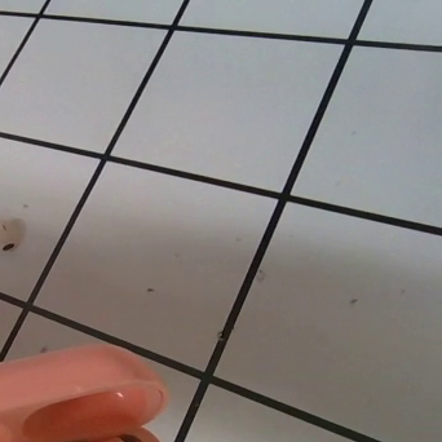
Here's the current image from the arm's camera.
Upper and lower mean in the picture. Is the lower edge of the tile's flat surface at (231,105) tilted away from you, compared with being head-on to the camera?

no

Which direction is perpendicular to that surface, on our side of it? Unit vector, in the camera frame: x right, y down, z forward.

x=-0.02, y=-0.51, z=-0.86

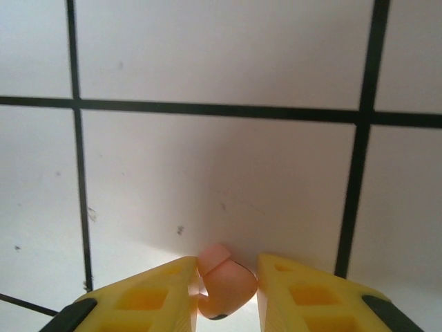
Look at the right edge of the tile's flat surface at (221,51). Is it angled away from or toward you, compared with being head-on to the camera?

toward

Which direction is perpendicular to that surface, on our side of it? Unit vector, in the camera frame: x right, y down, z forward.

x=-0.30, y=0.18, z=-0.94

